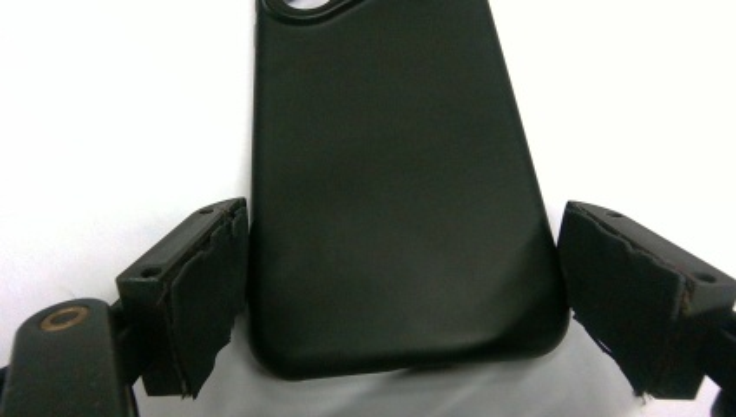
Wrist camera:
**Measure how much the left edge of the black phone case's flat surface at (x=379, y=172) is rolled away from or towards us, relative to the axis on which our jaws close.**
towards us by 1 degree

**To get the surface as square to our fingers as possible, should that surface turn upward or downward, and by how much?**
turn it downward by 38 degrees

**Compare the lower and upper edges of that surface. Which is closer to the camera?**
the lower edge

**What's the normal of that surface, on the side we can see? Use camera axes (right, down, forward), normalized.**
x=0.02, y=-0.35, z=-0.93

